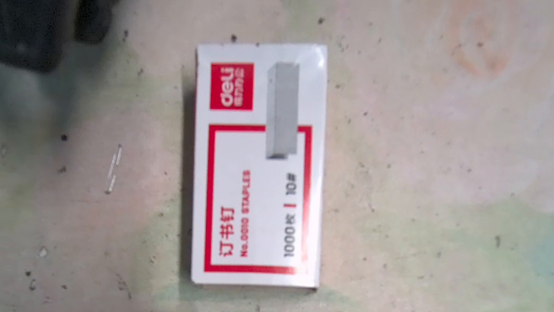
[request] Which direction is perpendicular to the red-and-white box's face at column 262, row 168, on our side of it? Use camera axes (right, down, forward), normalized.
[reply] [0.05, -0.36, -0.93]
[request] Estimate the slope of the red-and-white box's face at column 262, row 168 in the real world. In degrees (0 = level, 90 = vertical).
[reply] 1°
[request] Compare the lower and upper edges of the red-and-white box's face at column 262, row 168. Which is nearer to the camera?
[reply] lower
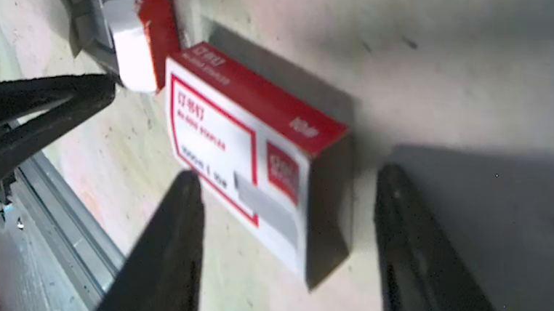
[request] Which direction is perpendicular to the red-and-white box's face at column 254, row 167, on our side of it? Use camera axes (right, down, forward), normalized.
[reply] [-0.72, 0.42, -0.55]
